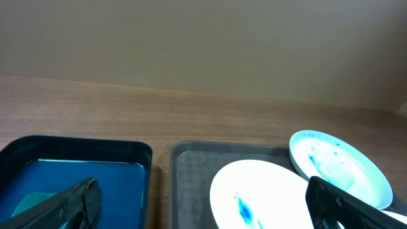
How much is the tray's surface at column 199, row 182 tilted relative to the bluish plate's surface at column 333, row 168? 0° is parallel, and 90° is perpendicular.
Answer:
7°
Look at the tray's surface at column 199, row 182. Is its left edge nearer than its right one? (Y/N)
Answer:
Y
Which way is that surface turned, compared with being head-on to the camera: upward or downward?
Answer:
up
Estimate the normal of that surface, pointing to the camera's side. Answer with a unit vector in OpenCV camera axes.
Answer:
x=0.19, y=-0.85, z=-0.48
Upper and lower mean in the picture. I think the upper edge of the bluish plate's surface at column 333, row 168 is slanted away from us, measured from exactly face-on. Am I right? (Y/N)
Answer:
Y
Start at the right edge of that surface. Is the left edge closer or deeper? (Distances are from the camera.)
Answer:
closer
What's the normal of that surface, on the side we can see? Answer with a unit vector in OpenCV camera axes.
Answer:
x=0.21, y=-0.79, z=-0.58
